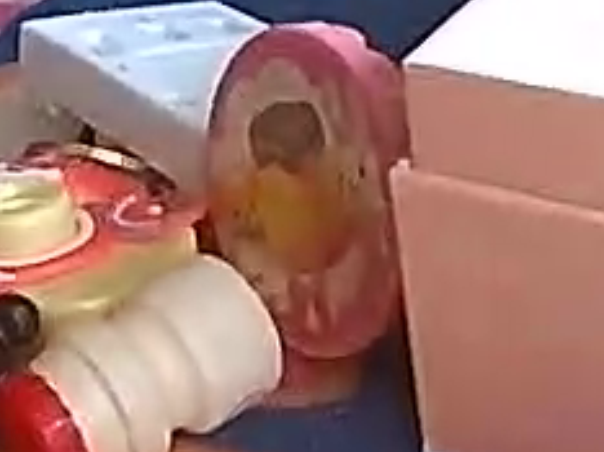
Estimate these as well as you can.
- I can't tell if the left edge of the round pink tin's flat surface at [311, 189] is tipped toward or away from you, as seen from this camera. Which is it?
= Away
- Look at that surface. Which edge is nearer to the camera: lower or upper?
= Upper
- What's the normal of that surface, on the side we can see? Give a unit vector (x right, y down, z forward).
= (-0.80, 0.13, -0.59)
